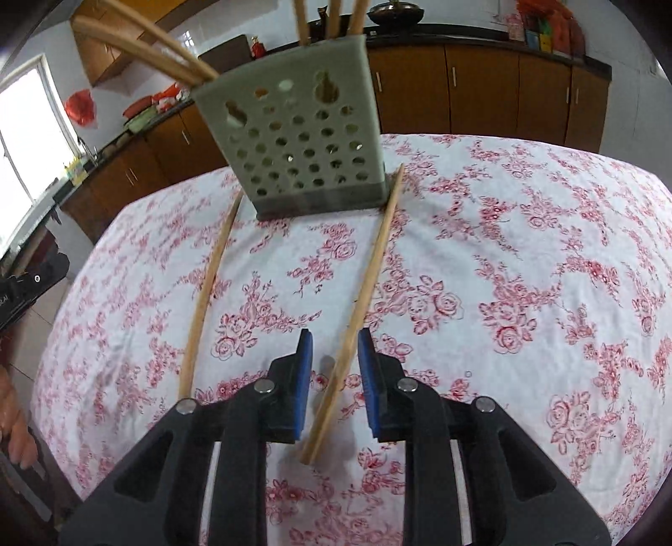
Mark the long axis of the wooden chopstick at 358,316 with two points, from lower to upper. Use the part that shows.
305,464 and 402,163

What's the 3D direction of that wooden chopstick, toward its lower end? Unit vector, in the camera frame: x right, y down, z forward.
(-0.32, 0.79, -0.52)

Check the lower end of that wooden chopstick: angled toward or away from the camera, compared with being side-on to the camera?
toward

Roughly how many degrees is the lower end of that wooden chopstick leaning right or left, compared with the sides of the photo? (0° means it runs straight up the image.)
left by 18°

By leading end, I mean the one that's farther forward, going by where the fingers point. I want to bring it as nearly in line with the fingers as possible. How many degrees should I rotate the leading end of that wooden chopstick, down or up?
turn it down by 42°

